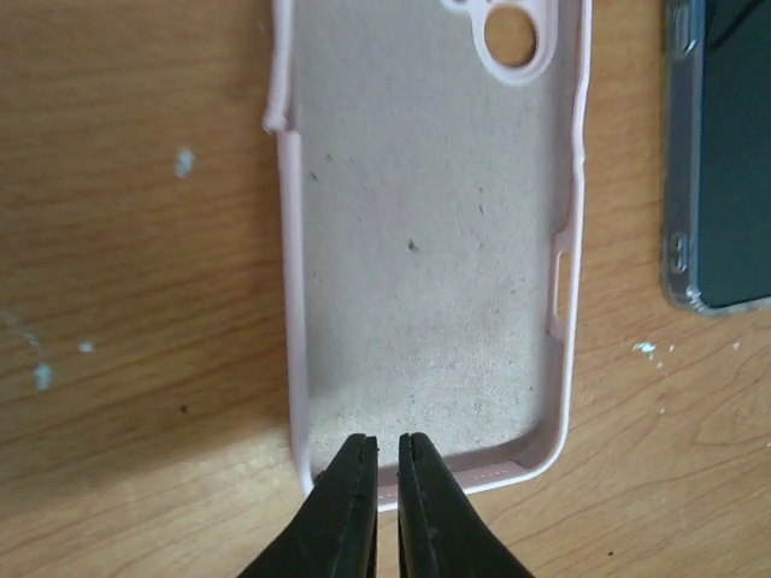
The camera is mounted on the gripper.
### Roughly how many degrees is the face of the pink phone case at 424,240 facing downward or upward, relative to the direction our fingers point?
17 degrees up

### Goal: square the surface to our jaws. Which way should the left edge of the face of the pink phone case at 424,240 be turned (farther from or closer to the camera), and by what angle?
turn it 20 degrees farther from the camera

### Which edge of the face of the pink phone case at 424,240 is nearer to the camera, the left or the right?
left

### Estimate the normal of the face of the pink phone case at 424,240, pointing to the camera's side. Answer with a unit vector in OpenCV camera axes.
(0.33, 0.11, -0.94)

